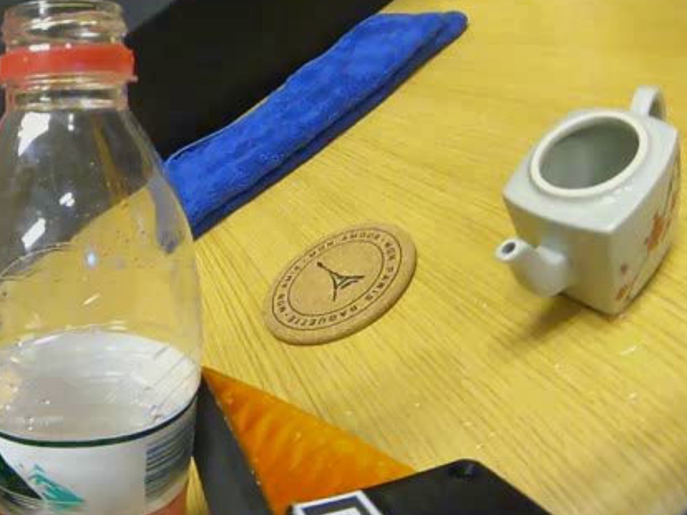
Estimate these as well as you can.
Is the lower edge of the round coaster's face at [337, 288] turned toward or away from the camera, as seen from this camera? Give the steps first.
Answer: Normal (right, down, forward): [-0.44, -0.69, -0.57]
Result: Toward.
